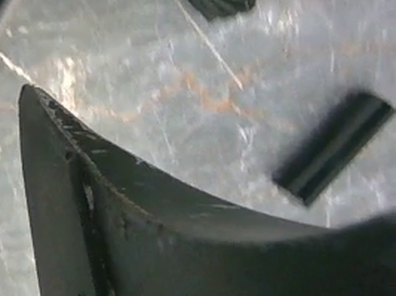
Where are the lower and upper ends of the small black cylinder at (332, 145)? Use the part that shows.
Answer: (290, 193) and (375, 96)
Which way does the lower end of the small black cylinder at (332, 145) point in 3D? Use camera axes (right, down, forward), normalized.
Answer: x=-0.63, y=0.77, z=-0.10
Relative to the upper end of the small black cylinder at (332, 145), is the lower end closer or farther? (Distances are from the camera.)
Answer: closer
